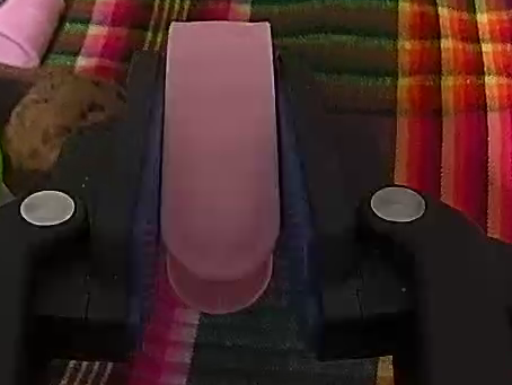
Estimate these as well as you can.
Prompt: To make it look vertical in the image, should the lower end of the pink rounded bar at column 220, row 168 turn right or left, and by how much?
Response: turn it right by 3°

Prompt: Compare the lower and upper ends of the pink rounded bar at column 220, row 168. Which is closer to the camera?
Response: lower

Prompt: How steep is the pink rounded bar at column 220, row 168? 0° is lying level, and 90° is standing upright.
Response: 10°

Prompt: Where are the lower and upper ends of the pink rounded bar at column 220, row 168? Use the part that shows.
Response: column 212, row 312 and column 227, row 23

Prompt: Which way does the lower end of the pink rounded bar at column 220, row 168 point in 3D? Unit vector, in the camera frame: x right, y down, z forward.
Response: [-0.03, 0.99, -0.13]

